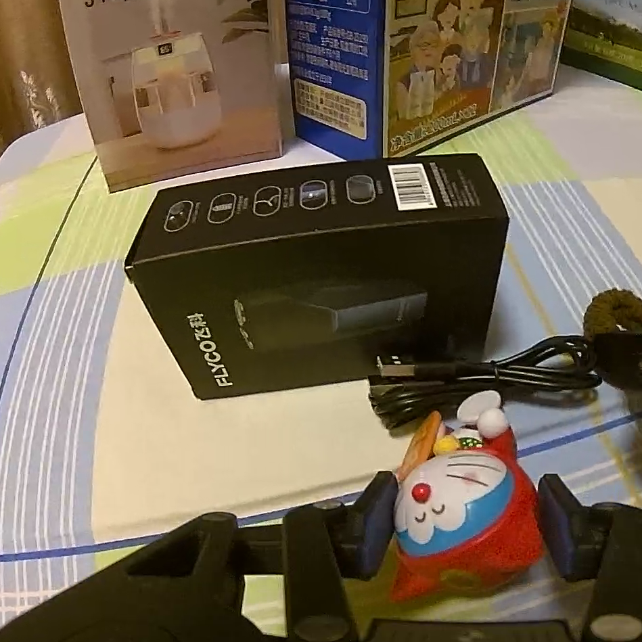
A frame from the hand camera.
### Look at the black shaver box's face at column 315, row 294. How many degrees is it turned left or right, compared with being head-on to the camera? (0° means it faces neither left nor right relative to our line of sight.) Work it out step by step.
Normal (right, down, forward): (0.06, 0.70, -0.71)
Result: right by 3 deg

